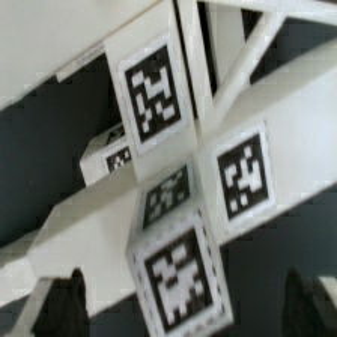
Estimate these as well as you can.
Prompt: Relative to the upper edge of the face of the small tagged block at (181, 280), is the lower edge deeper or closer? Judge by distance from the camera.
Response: Deeper

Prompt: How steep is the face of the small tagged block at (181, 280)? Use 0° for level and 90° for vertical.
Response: 3°

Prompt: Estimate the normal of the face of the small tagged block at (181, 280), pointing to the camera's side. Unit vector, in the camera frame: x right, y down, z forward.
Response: x=-0.01, y=0.29, z=-0.96

